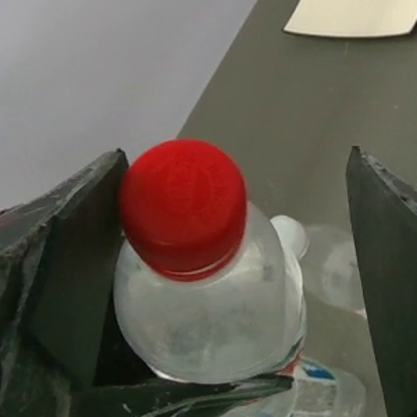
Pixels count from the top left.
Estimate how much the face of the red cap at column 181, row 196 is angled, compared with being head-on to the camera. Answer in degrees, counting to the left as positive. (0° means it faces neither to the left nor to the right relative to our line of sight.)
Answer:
3
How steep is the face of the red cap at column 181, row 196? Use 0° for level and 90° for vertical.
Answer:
40°
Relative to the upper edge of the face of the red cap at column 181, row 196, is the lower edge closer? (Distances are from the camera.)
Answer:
yes
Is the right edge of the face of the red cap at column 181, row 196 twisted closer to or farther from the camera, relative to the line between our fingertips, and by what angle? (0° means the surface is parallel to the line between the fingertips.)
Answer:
farther by 2°
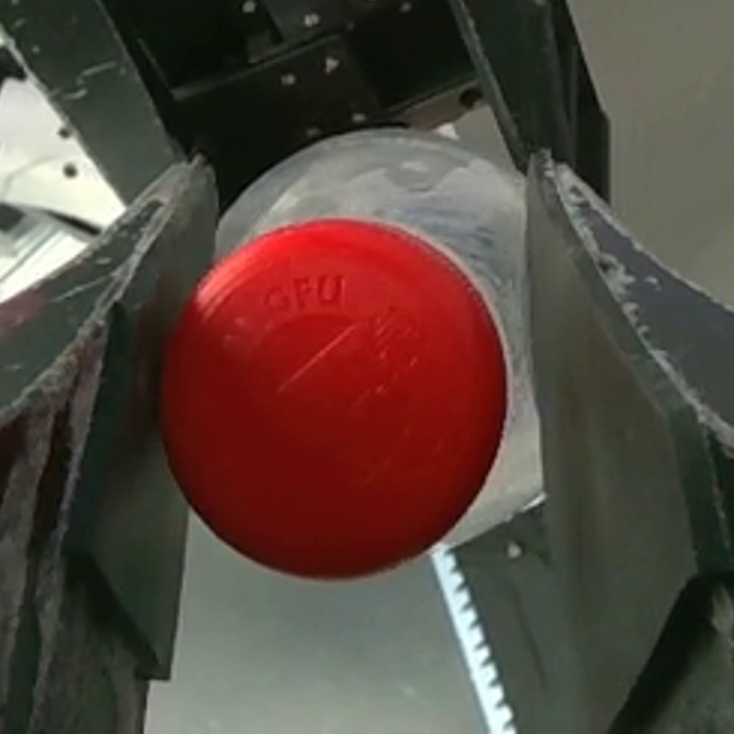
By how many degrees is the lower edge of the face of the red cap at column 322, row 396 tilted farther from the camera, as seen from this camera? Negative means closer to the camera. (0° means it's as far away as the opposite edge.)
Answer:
2
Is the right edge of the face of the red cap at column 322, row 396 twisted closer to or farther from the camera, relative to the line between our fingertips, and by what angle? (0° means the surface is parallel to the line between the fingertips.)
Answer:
closer by 3°
